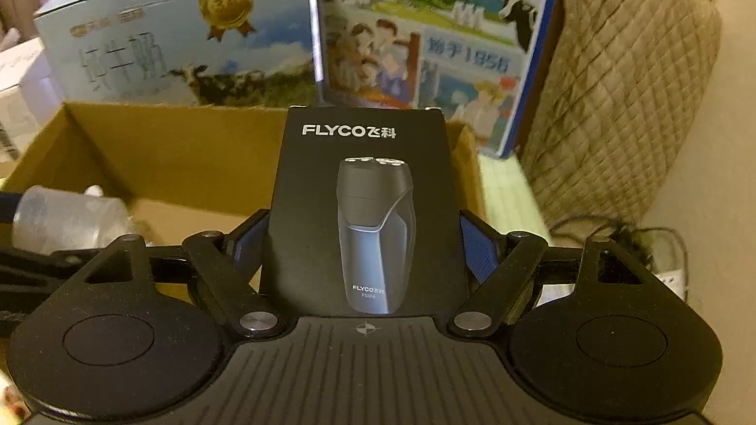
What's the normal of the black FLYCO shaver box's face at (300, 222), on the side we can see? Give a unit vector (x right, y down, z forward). (-0.01, -0.47, -0.88)
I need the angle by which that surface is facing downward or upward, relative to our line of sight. 27° up
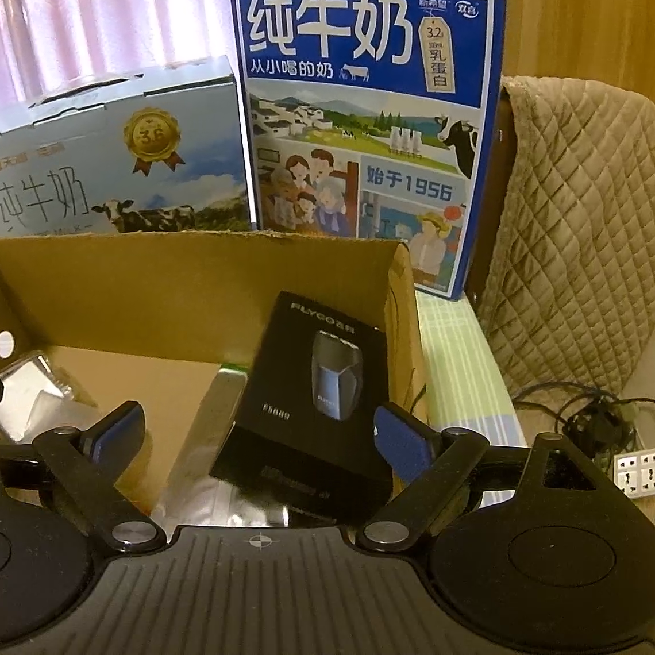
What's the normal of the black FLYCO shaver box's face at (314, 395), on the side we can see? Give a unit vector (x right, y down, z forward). (0.40, -0.76, -0.51)
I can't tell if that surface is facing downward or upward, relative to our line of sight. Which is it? Up
